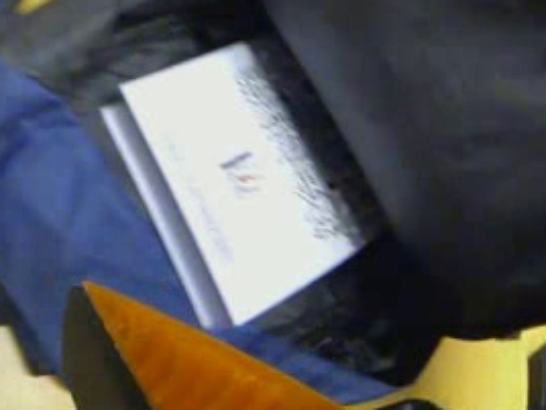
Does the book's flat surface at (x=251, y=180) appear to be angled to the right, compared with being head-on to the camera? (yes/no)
Yes.
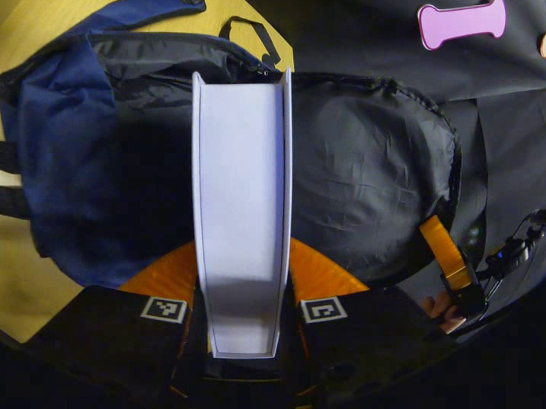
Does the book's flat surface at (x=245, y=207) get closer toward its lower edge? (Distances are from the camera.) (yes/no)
No.
